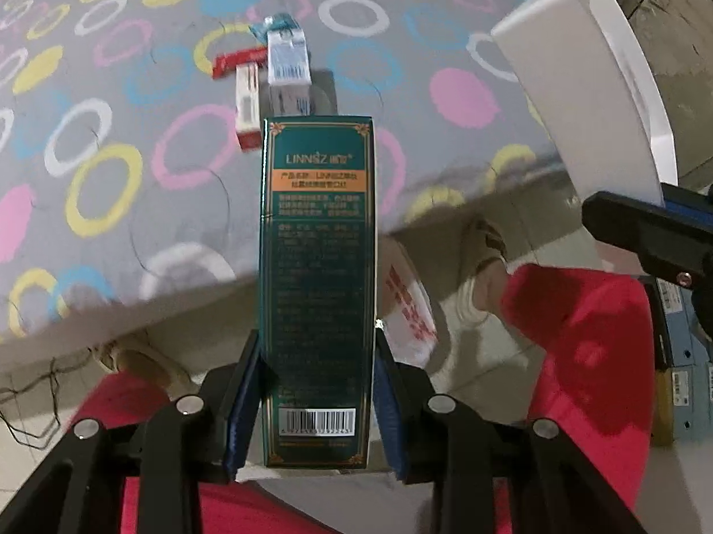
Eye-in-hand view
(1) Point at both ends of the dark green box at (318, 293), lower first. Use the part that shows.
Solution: (325, 469) and (312, 116)
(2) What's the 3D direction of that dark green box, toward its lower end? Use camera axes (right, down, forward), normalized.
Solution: [0.04, 1.00, 0.02]
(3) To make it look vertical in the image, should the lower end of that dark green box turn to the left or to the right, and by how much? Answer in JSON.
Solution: {"turn": "left", "degrees": 2}
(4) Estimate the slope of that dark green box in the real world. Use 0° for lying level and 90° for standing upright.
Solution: 15°
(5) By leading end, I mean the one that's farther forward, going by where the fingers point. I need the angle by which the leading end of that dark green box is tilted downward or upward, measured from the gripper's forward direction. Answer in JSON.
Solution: {"direction": "up", "degrees": 73}
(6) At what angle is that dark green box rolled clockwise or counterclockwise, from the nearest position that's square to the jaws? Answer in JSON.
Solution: {"direction": "CCW", "degrees": 3}
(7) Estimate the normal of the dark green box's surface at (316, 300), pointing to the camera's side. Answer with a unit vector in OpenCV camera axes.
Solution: [0.14, 0.01, -0.99]
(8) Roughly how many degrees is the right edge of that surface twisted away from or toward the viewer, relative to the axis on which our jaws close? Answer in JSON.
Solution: {"direction": "away", "degrees": 1}
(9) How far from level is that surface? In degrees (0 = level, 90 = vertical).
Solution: 15°
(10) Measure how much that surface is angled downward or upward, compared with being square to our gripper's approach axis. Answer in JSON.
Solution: {"direction": "up", "degrees": 17}
